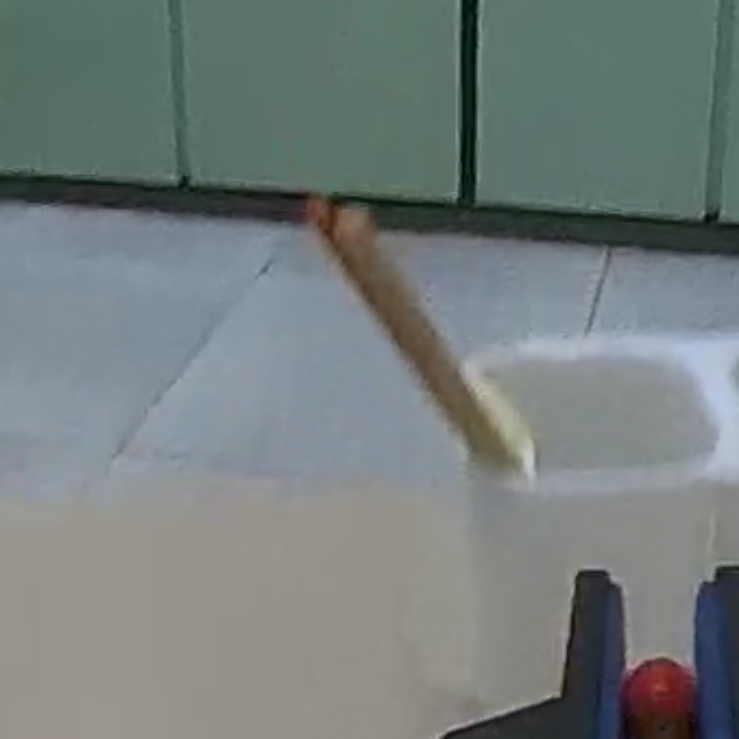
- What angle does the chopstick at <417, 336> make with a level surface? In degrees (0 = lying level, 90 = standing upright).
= 59°
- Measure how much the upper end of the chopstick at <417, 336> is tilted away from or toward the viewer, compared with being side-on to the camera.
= 44° toward
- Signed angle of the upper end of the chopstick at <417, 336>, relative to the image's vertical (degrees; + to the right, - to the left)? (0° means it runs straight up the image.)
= -36
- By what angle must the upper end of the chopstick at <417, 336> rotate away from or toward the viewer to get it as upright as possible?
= turn it 20° away from the viewer
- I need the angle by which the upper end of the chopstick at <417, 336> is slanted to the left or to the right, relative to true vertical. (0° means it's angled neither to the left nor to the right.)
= 25° left
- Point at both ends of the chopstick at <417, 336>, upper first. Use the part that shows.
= <316, 193> and <520, 478>
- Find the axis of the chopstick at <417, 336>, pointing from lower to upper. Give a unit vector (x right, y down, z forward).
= x=-0.45, y=-0.58, z=-0.68
